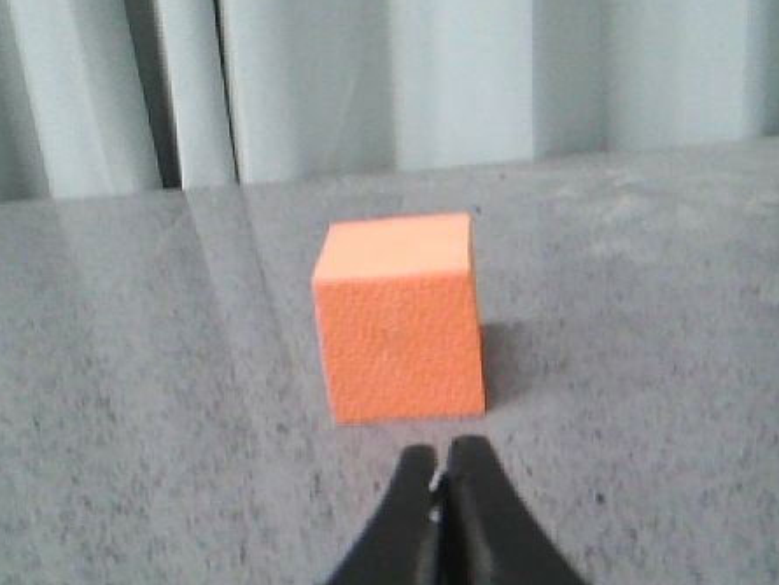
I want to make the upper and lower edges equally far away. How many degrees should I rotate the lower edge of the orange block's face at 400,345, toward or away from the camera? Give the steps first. Normal (right, down, forward): [-0.06, 0.41, -0.91]
Result: Turn it 28 degrees toward the camera
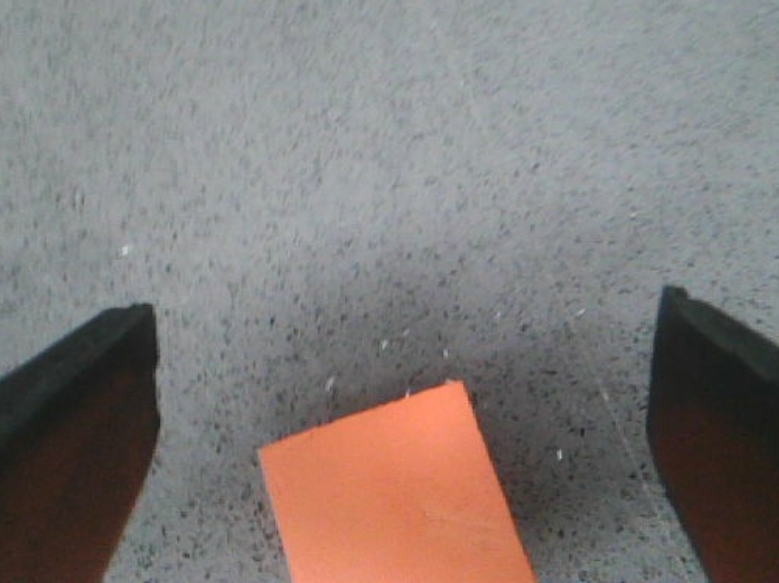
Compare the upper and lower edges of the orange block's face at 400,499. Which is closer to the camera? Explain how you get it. Normal (right, down, forward): [0.03, -0.38, -0.92]
Result: Lower
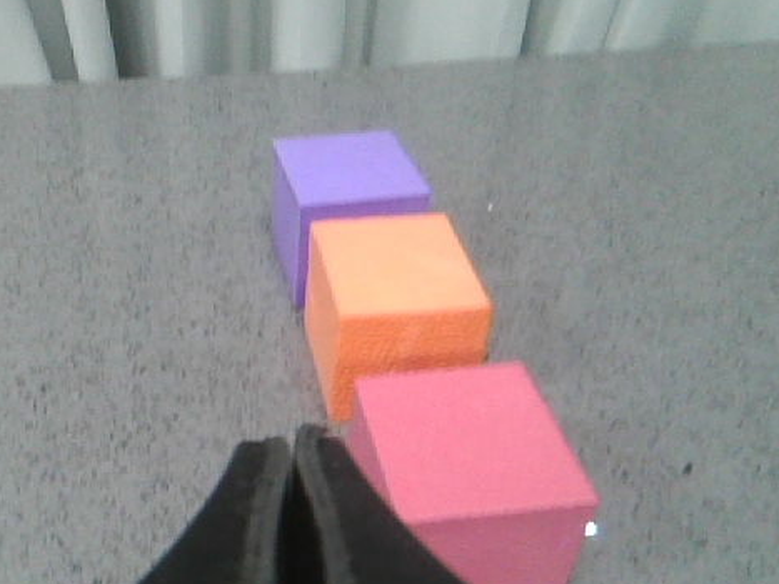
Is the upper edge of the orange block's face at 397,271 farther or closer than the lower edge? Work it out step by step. Normal (right, down, forward): [0.09, -0.78, -0.62]
Result: Farther
